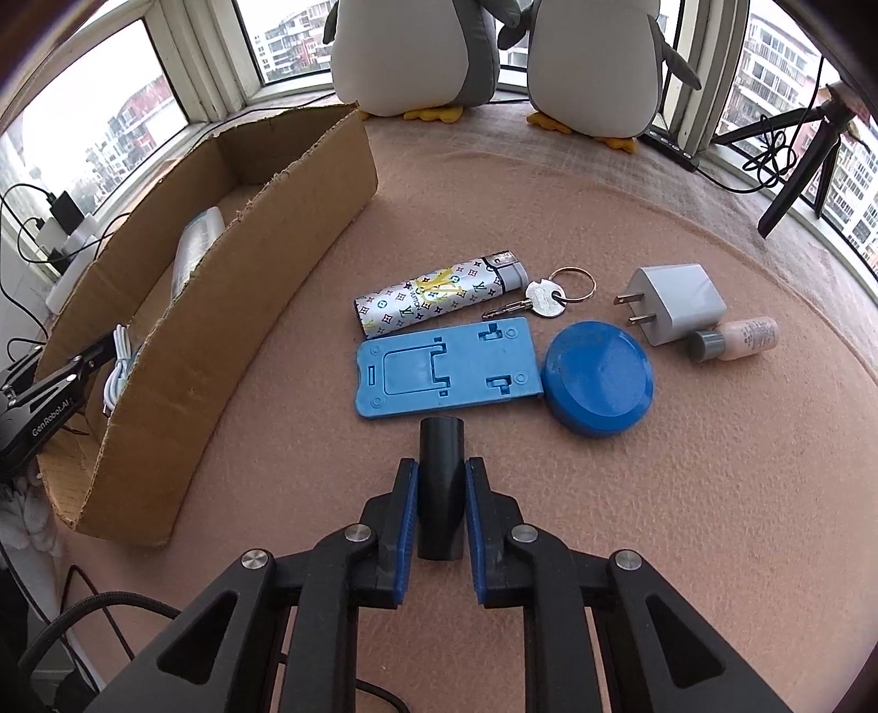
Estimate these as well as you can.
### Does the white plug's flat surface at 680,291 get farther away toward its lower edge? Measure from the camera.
No.

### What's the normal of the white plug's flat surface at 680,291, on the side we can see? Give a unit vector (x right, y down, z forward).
[-0.05, -0.45, -0.89]

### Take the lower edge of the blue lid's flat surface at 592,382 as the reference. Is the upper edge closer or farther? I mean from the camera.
Farther.

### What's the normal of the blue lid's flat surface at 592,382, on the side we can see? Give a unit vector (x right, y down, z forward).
[-0.09, -0.46, -0.88]

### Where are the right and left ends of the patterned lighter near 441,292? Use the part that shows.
524,266 and 360,321

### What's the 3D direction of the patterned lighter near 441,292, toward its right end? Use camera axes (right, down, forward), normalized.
[0.93, -0.34, 0.09]

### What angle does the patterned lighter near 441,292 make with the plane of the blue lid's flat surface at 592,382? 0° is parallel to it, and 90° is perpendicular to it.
0°.

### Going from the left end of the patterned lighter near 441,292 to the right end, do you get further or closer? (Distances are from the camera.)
Further.

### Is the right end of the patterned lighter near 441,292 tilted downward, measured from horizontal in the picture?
No.

